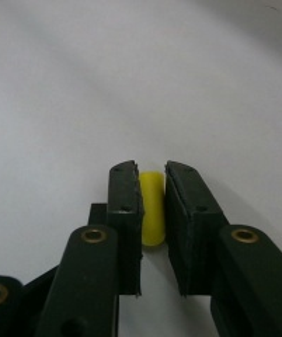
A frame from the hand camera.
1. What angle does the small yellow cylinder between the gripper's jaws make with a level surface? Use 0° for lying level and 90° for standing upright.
1°.
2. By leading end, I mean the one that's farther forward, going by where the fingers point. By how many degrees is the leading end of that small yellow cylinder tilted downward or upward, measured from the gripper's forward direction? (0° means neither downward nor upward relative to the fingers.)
46° up.
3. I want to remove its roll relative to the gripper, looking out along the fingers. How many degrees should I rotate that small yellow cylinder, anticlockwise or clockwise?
Turn it 3° anticlockwise.
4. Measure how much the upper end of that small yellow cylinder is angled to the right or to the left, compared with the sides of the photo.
0°.
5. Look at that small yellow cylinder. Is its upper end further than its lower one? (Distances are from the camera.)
Yes.
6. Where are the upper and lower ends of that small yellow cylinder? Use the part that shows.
<153, 171> and <153, 245>
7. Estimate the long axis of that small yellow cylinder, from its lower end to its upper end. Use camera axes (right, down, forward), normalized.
[0.01, -0.90, 0.44]
